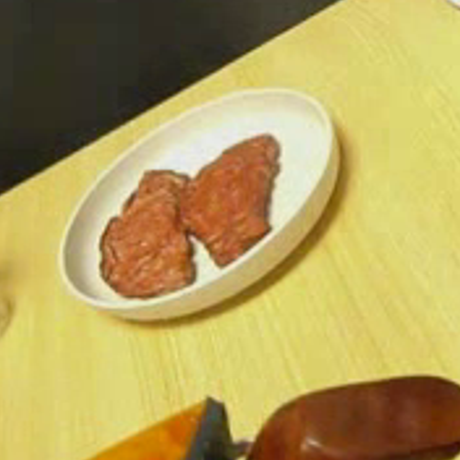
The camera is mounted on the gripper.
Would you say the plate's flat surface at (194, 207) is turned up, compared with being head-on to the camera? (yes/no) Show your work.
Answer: Normal (right, down, forward): [-0.49, -0.61, -0.62]
Result: Yes
